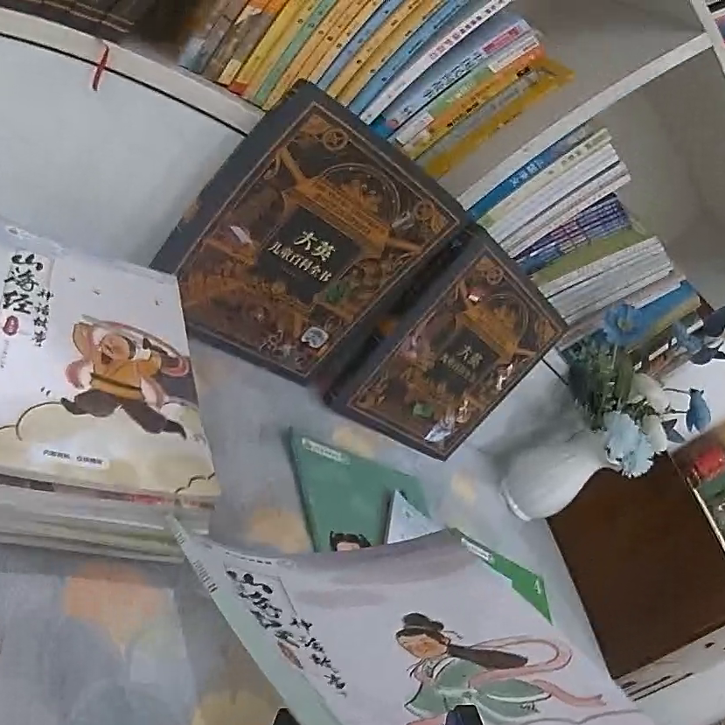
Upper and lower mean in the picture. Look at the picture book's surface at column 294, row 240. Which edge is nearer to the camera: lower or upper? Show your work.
Normal (right, down, forward): [0.31, 0.59, -0.75]
Result: Upper
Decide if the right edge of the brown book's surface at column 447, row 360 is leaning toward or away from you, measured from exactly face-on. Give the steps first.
Normal (right, down, forward): [0.40, 0.49, -0.77]
Result: Away
